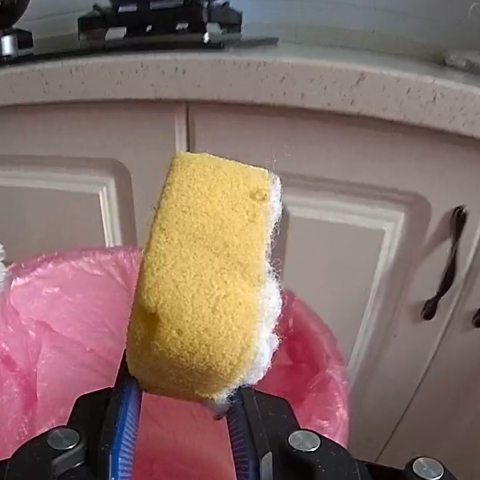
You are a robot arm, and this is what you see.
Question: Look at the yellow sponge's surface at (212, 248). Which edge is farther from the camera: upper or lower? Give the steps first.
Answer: Normal (right, down, forward): x=0.10, y=-0.31, z=-0.95
Result: Upper.

